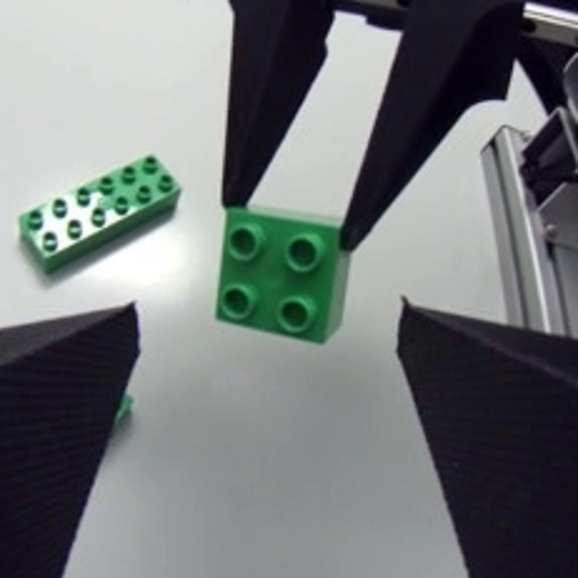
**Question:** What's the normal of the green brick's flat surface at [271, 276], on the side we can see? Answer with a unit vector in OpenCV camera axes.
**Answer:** [-0.22, 0.26, -0.94]

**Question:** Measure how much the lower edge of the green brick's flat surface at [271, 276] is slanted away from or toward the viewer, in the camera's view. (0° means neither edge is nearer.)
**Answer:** 14 deg away

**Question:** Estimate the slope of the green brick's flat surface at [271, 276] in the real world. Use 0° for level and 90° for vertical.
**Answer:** 54 deg

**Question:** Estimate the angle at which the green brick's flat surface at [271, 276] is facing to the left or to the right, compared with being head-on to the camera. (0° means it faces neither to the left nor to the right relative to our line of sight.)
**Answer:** 15 deg left

